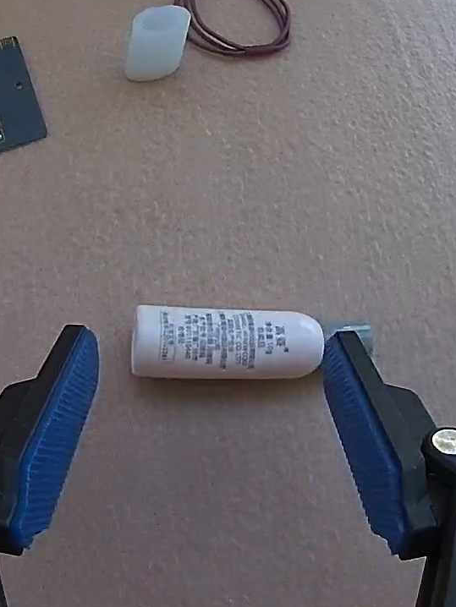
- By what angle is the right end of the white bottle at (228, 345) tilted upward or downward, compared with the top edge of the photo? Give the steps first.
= Ends: right (324, 345); left (131, 341)
Result: downward by 1 deg
